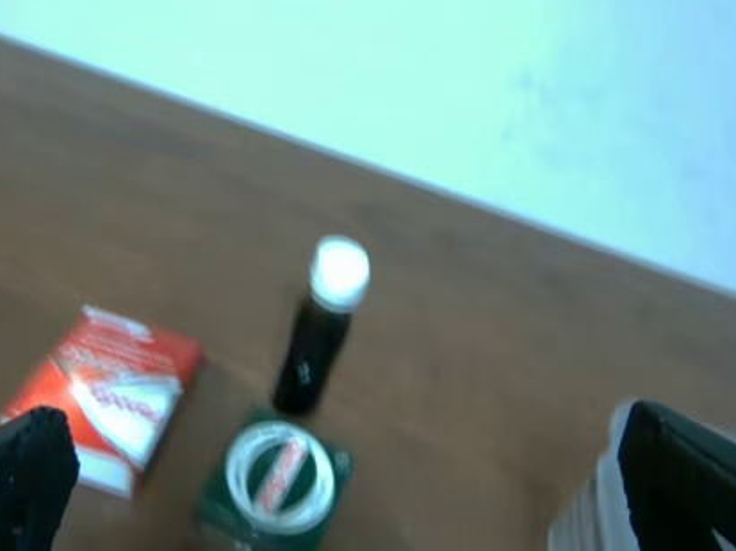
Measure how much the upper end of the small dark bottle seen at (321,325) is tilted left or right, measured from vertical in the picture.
19° right
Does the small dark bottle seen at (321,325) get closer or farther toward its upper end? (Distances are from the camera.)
closer
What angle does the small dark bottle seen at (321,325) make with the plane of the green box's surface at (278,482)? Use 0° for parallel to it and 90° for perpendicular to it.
77°
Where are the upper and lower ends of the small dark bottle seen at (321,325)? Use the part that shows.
(351,239) and (290,414)
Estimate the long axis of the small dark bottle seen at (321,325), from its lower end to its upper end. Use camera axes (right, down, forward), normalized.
(0.31, -0.85, -0.43)
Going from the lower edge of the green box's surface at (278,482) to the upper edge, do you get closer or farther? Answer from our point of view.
farther
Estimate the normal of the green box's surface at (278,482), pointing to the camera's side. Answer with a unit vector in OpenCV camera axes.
(0.27, -0.74, -0.62)
